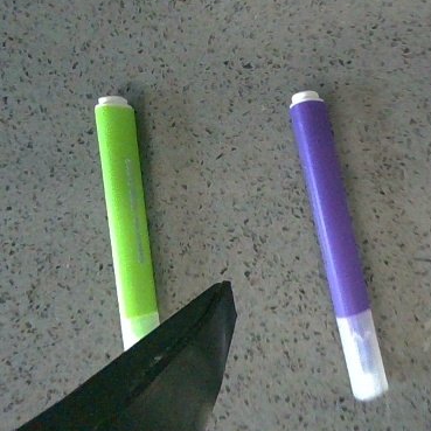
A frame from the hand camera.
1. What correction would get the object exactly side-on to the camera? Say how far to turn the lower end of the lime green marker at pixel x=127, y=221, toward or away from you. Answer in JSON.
{"turn": "away", "degrees": 4}
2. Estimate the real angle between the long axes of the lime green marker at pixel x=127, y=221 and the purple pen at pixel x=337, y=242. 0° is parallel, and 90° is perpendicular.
5°.
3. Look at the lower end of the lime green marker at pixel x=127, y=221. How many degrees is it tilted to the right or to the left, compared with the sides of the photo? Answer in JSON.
{"direction": "right", "degrees": 6}
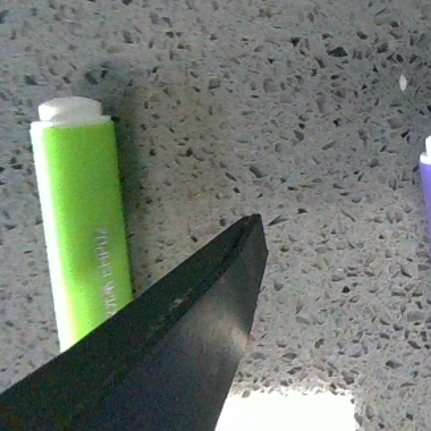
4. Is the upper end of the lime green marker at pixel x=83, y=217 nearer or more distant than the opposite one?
Nearer.
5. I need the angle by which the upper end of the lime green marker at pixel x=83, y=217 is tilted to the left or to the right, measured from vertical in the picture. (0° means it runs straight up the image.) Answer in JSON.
{"direction": "left", "degrees": 6}
